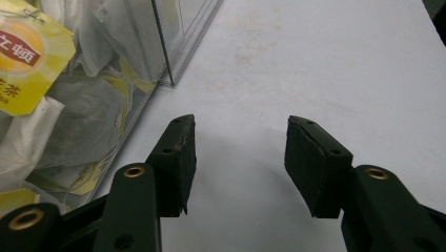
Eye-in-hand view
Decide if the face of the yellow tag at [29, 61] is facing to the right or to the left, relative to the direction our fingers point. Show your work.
Normal (right, down, forward): x=0.32, y=0.07, z=-0.95
Fingers: x=-0.01, y=-0.29, z=0.96
Result: Right
